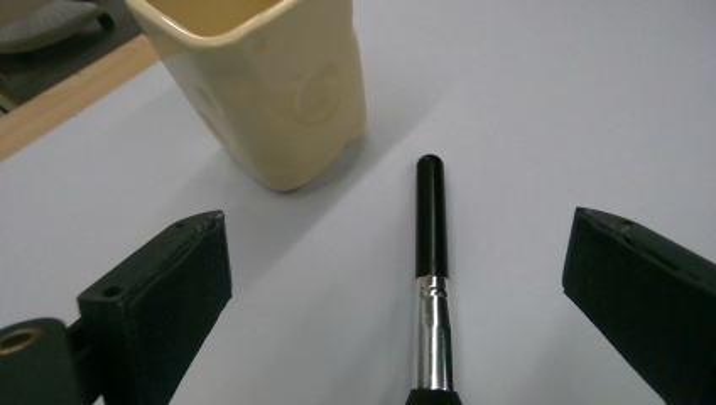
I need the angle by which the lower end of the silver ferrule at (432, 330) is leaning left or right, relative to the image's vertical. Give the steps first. Ends: lower (434, 389); upper (431, 275)
Result: 2 degrees right
